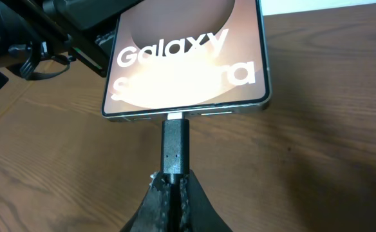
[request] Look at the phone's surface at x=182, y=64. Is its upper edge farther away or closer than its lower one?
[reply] Farther away.
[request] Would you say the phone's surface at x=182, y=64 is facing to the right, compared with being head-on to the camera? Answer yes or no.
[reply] No.
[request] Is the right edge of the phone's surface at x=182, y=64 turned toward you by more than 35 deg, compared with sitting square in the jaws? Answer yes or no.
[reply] No.
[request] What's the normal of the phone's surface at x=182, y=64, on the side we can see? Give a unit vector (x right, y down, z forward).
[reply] [-0.29, -0.33, -0.90]
